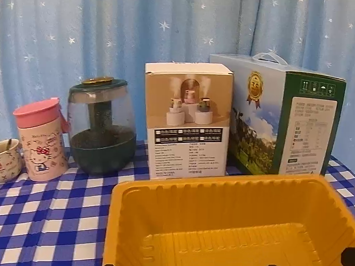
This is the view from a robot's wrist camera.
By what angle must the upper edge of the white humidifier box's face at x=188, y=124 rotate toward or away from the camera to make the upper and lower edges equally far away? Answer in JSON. {"turn": "away", "degrees": 18}
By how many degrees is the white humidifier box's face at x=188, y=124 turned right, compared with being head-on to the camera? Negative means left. 8
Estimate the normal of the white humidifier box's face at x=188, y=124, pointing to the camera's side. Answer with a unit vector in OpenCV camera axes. x=0.09, y=0.34, z=-0.94
